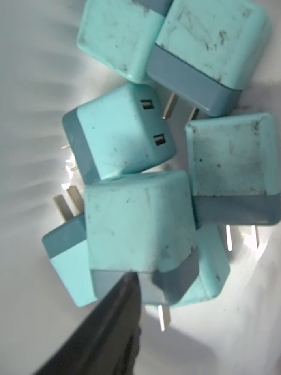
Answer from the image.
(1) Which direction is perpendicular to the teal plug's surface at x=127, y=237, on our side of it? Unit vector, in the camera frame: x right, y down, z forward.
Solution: (-0.54, 0.16, -0.82)
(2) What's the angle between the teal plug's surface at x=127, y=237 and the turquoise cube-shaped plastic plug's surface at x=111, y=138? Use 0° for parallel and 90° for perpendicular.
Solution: 9°
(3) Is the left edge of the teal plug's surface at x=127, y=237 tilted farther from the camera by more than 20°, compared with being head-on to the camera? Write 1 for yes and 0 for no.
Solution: 1
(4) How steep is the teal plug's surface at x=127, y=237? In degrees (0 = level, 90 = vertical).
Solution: 9°
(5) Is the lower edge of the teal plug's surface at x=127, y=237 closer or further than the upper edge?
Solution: further
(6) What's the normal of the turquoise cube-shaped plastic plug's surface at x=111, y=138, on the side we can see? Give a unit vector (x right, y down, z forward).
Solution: (-0.46, 0.29, -0.84)
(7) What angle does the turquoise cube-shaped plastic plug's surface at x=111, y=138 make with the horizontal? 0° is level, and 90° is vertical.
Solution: 4°
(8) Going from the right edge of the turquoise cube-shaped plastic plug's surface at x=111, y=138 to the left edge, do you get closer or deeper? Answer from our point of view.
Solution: deeper
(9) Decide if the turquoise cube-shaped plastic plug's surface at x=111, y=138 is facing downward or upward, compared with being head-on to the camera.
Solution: down
